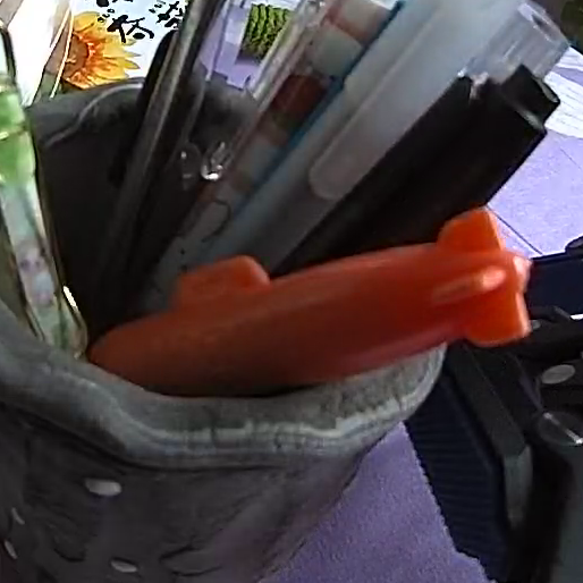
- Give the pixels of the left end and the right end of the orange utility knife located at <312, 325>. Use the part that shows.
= <91, 367> and <529, 266>
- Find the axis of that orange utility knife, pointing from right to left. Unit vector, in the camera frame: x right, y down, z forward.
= x=-0.88, y=0.22, z=0.42
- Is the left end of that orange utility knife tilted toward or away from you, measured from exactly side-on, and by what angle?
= away by 27 deg
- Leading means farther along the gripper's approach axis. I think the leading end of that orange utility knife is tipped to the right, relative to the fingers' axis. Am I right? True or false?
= false
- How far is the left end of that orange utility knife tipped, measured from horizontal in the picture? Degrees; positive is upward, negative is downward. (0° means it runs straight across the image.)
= -13
